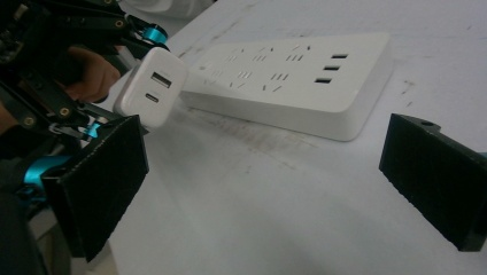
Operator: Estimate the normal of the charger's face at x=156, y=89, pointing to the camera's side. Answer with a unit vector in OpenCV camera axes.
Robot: (0.53, -0.01, -0.85)
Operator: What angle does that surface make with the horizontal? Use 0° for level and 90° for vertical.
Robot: 72 degrees
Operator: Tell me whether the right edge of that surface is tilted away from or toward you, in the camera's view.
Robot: away
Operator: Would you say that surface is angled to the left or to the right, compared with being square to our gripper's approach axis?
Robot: right
